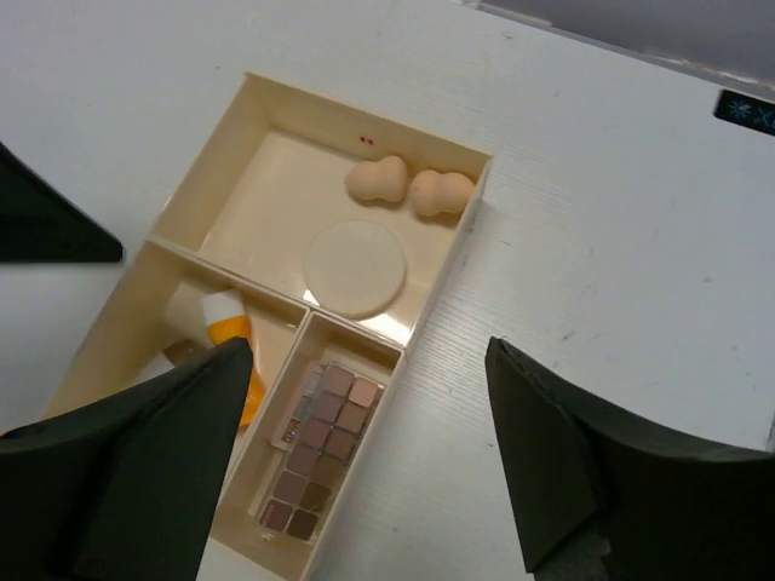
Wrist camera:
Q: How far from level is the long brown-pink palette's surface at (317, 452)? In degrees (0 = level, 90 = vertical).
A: 21°
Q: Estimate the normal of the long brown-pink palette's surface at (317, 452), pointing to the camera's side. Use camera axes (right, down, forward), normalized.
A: x=0.25, y=-0.13, z=-0.96
